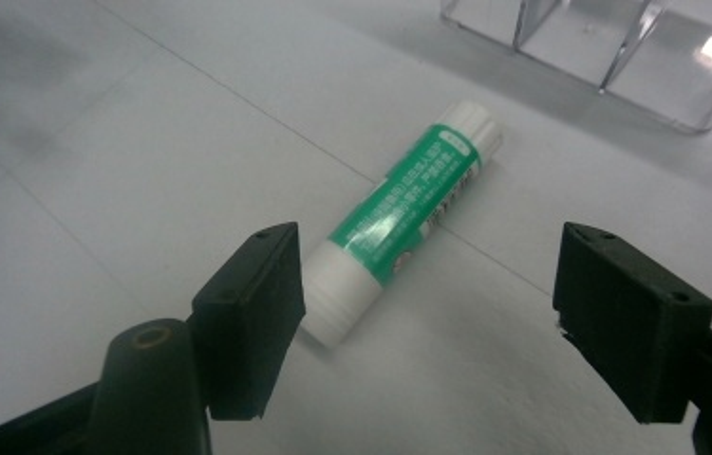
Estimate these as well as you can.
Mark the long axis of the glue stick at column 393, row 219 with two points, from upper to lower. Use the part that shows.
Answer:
column 485, row 109 and column 302, row 327
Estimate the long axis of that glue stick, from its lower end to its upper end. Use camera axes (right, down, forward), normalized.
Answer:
[0.64, -0.75, 0.18]
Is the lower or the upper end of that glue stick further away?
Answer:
The upper end
